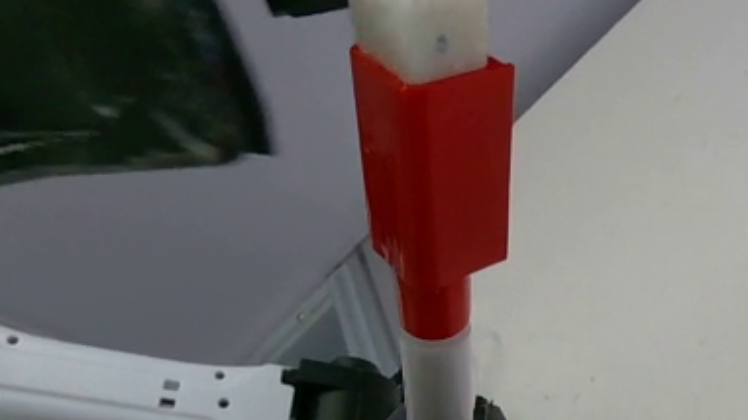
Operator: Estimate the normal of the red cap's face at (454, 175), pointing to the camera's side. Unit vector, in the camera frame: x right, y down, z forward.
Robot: (0.44, 0.50, -0.75)
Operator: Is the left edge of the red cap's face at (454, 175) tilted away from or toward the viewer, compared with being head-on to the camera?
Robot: toward
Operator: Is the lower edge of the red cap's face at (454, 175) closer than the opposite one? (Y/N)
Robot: N
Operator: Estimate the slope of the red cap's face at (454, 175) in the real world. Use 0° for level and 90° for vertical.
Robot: 80°
